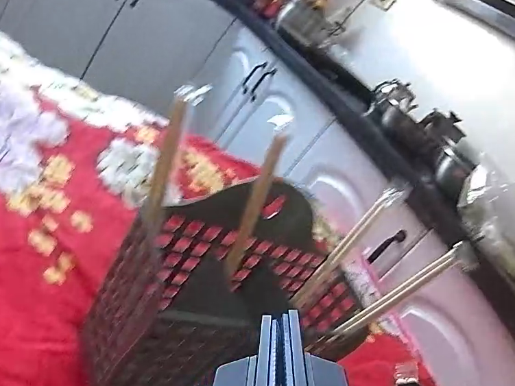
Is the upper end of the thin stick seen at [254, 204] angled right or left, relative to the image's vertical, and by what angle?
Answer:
21° right
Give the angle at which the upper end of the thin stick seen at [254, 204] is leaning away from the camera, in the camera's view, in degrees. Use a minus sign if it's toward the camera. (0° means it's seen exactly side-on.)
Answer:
-11
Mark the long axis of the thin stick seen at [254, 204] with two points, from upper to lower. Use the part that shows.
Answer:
[282, 130] and [227, 278]
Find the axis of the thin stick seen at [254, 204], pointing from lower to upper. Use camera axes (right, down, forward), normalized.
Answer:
[0.35, -0.92, -0.16]
